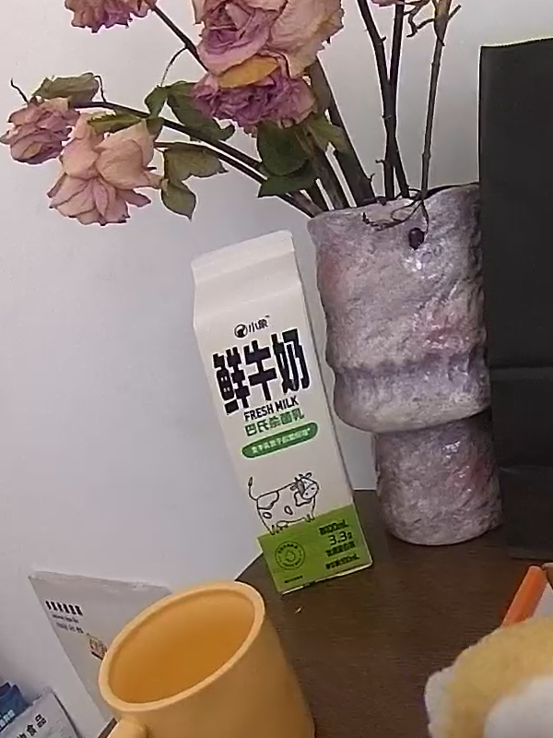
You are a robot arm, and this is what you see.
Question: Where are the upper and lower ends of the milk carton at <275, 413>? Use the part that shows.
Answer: <240, 242> and <327, 582>

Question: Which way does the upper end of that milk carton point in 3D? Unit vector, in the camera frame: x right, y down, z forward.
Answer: (-0.27, -0.95, -0.14)

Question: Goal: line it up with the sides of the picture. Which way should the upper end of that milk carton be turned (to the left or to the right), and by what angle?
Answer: Turn it 14° to the right.

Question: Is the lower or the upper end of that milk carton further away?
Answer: The lower end.

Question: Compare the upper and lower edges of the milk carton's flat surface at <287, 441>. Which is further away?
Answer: The lower edge.

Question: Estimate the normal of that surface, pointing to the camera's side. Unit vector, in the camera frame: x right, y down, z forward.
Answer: (-0.03, 0.19, -0.98)

